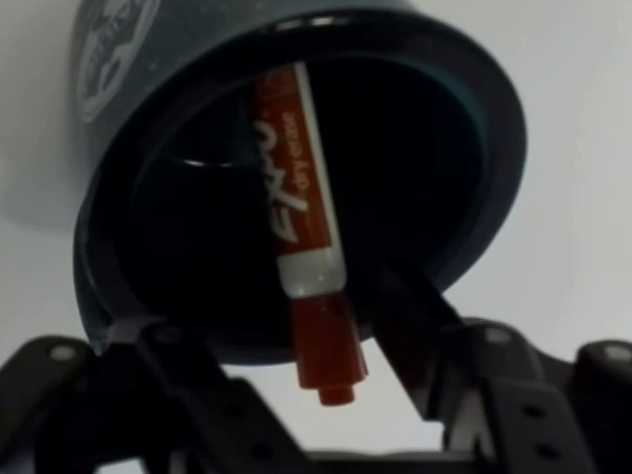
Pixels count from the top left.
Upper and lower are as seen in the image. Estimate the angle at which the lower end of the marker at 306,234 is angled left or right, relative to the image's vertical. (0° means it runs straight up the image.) 10 deg right
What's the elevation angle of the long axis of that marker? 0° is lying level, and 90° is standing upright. 44 deg
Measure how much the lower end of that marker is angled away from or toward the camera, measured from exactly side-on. 1 deg away
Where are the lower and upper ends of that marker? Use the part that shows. 336,405 and 276,67
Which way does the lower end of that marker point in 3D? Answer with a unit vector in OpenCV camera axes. [0.17, 0.99, 0.03]
